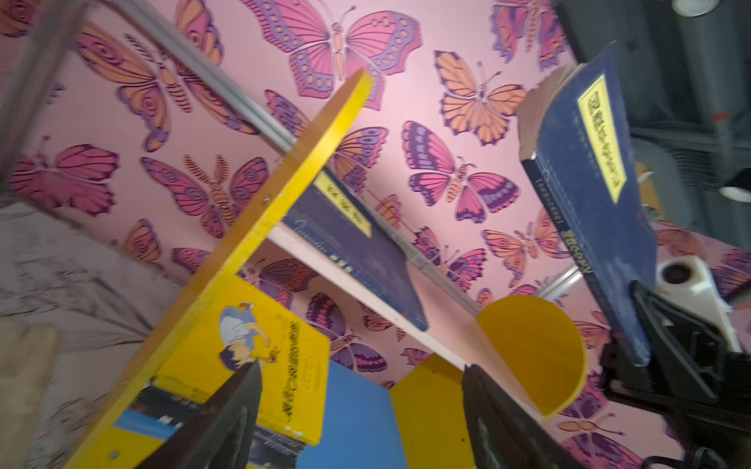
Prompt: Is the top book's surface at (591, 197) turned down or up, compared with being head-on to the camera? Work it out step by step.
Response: Normal (right, down, forward): (0.56, -0.08, -0.83)
Result: up

